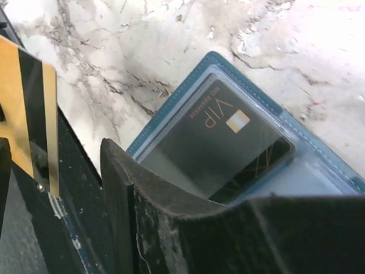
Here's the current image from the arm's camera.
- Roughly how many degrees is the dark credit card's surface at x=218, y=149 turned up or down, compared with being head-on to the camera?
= 0°
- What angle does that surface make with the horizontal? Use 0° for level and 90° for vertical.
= 2°
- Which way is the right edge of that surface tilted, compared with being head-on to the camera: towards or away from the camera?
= towards the camera
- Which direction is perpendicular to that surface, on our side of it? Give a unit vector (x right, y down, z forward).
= x=-0.56, y=-0.02, z=-0.83
